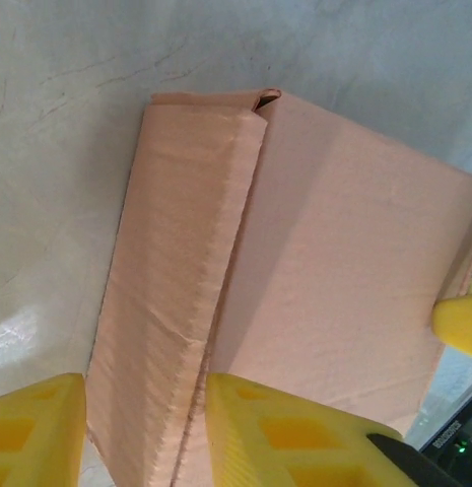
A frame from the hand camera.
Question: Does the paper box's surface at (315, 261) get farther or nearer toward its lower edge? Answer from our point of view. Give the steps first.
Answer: Normal (right, down, forward): (0.70, 0.25, -0.67)
Result: Farther

